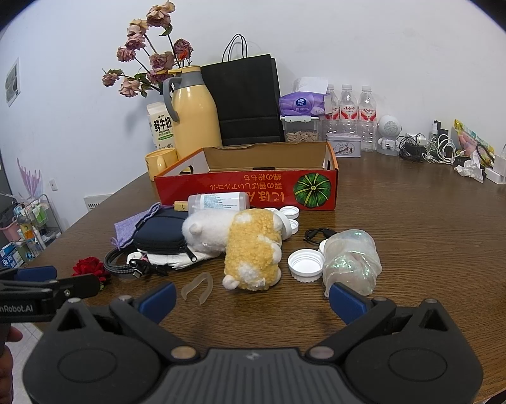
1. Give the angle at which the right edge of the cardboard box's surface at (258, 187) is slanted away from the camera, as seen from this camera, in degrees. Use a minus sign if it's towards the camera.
-13
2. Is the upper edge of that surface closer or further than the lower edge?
Closer
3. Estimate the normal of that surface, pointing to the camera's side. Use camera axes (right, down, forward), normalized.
(-0.22, 0.47, -0.85)
